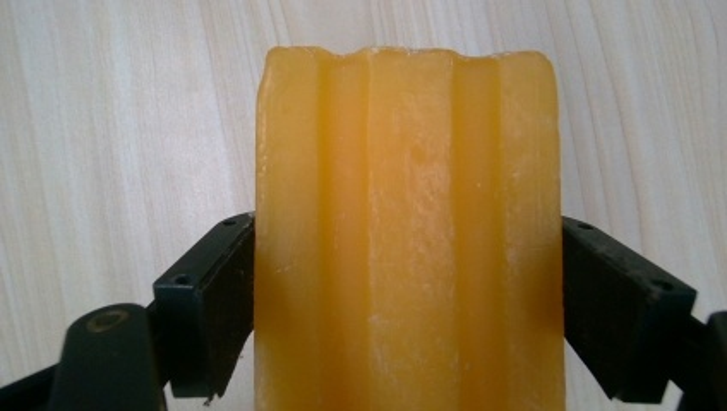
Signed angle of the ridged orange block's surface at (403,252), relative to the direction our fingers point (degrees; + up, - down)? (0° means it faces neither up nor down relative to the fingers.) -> 21
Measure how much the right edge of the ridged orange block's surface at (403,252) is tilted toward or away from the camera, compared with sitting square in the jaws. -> Toward by 2 deg
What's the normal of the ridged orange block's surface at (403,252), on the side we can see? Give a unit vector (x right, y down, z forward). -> x=-0.02, y=-0.04, z=-1.00
